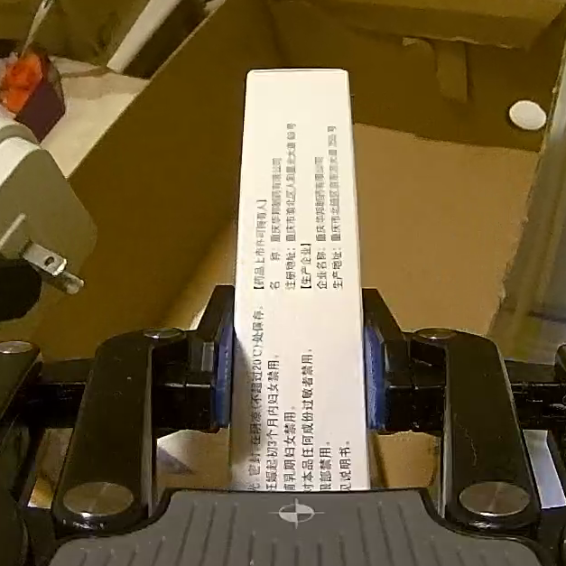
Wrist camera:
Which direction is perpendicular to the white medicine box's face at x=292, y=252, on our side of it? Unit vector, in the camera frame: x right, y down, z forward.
(-0.04, -0.41, -0.91)
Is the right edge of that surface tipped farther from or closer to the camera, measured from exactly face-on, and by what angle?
Closer to the camera by 2 degrees.
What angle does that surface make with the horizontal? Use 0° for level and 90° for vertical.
15 degrees.
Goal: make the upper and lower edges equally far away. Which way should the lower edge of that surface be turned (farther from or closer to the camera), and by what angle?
Turn it farther from the camera by 27 degrees.
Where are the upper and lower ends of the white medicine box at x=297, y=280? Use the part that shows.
x=296, y=68 and x=299, y=492
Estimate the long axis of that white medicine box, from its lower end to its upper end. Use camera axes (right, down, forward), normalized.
(0.00, -0.91, 0.41)
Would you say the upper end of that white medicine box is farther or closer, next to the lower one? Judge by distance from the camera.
Farther.
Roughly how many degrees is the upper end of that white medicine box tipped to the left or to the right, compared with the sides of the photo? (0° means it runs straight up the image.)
0 degrees.
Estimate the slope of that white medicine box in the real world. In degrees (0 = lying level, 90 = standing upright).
10 degrees.
